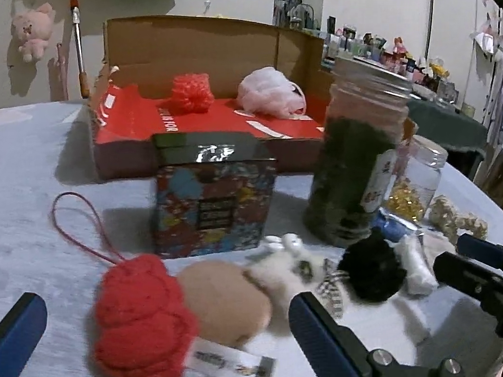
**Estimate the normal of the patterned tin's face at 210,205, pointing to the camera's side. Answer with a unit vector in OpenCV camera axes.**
[0.38, 0.53, -0.76]

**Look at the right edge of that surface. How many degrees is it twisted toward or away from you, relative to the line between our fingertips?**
away from me by 9°

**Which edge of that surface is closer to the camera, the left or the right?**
the left edge

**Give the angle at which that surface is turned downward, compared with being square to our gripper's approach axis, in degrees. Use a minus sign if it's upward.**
21

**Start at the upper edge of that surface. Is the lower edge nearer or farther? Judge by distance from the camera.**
farther

